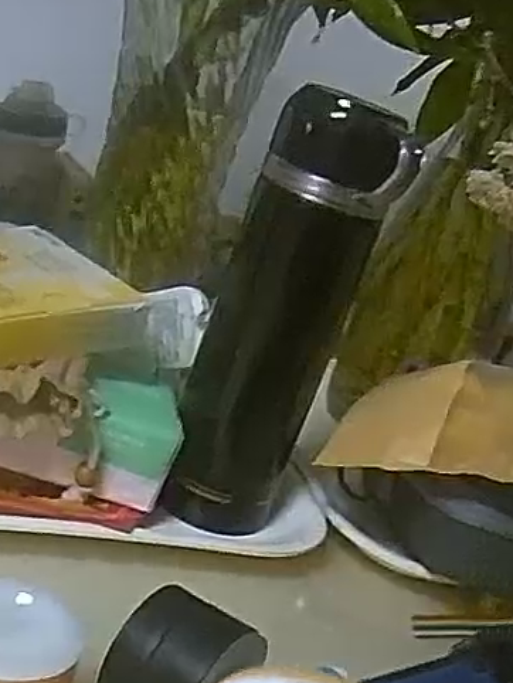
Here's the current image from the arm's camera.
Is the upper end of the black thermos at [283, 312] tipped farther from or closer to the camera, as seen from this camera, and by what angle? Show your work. Ends: upper [350, 94]; lower [214, 534]
Axis, lower to upper (right, down, forward): x=0.27, y=-0.90, z=-0.33
Result: Closer by 18 deg.
